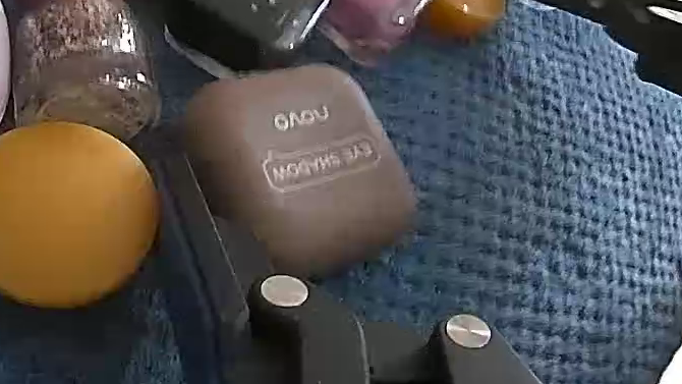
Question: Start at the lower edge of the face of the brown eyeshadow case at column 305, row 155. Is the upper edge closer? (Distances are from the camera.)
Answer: Nope

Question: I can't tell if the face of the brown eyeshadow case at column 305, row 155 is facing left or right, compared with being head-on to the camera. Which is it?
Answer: Right

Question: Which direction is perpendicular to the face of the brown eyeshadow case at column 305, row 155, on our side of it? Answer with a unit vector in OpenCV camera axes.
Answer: (0.47, -0.44, -0.77)

